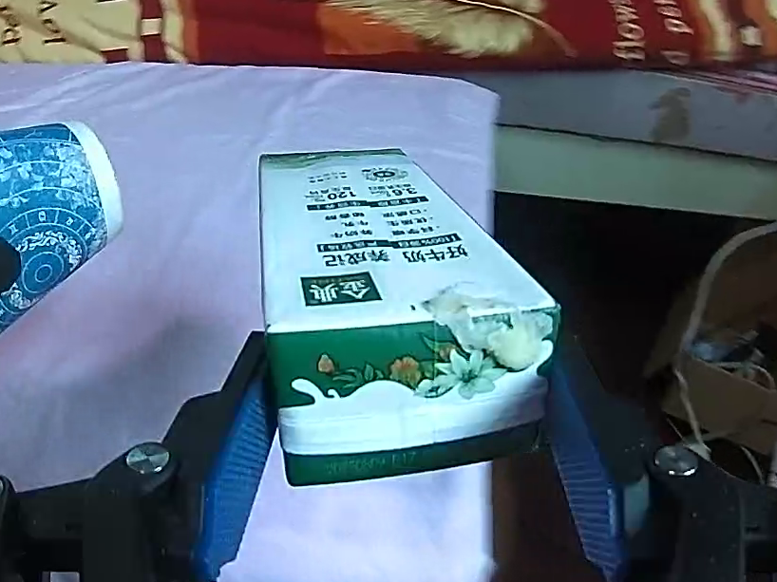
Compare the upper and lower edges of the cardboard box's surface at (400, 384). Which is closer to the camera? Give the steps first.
Normal (right, down, forward): [0.14, 0.32, -0.94]
Result: upper
